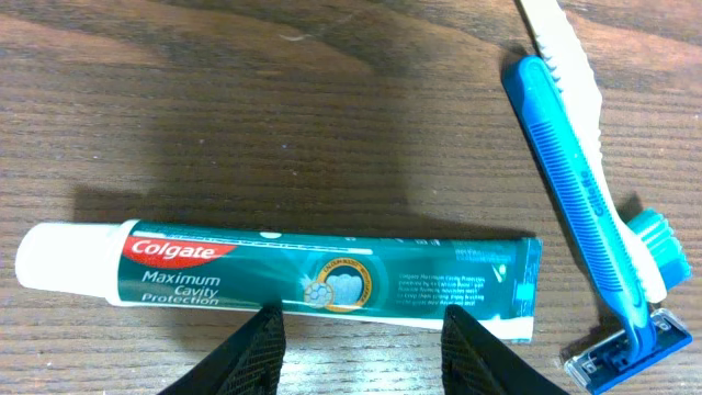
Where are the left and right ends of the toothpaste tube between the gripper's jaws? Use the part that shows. (16, 257) and (543, 290)
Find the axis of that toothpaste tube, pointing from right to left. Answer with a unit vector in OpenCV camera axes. (-0.99, -0.09, -0.09)
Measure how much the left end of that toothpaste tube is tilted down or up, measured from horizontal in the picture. Up by 4 deg.
